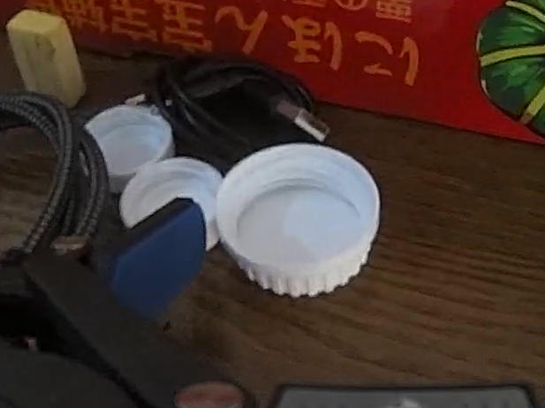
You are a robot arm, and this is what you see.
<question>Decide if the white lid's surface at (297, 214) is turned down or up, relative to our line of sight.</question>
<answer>Up</answer>
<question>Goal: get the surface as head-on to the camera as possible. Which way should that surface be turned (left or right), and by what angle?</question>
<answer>Turn it right by 9°</answer>
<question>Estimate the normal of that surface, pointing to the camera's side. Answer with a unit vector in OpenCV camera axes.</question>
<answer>[-0.16, -0.59, -0.79]</answer>
